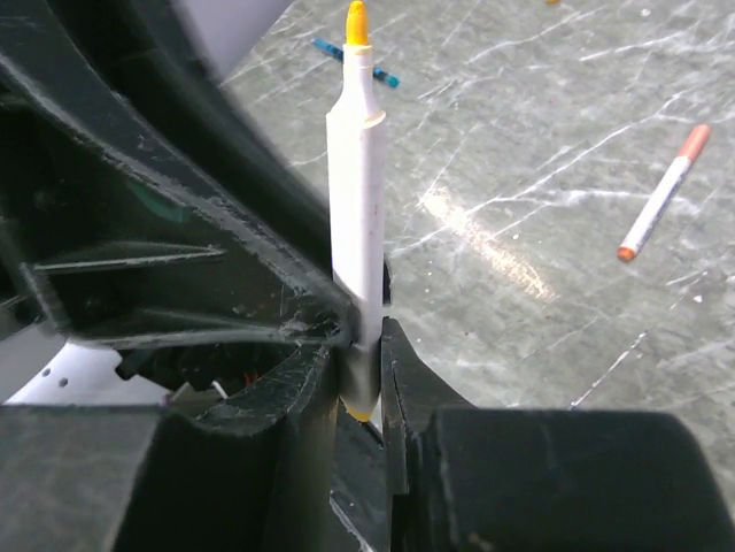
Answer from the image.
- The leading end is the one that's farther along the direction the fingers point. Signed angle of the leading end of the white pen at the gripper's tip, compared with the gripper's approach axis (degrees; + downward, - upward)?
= -72
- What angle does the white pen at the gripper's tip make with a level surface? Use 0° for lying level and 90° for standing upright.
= 43 deg.
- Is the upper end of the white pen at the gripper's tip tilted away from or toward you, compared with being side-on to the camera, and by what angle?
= 32 deg toward me.
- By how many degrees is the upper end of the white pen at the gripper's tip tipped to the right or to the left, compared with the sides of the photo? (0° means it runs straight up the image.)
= 3 deg to the left.
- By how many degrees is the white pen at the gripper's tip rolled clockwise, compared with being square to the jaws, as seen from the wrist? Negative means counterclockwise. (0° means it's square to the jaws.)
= -1
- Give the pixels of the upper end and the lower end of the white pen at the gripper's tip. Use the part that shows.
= 349,1 and 368,421
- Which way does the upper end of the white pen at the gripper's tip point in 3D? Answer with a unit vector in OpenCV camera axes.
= (-0.03, -0.84, -0.54)
